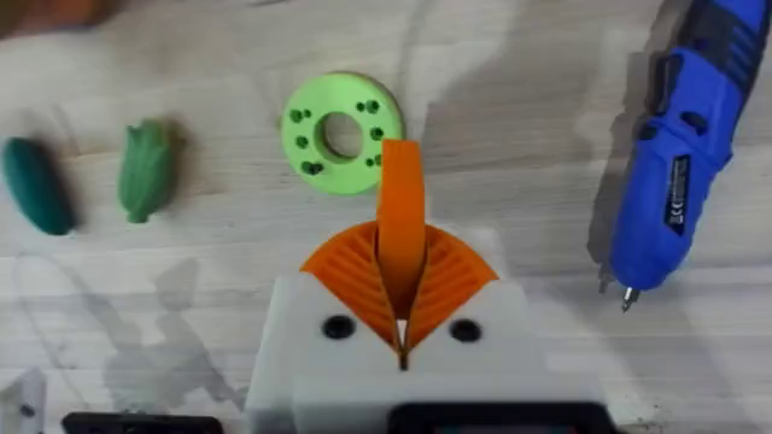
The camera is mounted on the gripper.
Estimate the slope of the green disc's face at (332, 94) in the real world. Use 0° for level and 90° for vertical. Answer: 1 deg.
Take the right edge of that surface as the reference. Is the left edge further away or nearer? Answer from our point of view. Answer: Further away.
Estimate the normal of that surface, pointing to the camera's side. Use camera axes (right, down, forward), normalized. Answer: x=-0.19, y=0.36, z=-0.91
